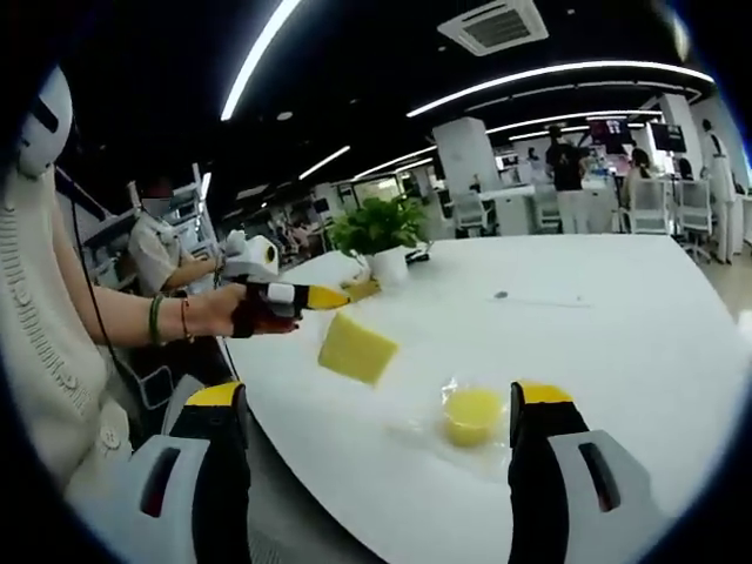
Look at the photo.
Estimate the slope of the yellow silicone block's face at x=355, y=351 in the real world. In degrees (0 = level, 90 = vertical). 63°
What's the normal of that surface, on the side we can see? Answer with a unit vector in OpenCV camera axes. x=-0.02, y=-0.16, z=-0.99
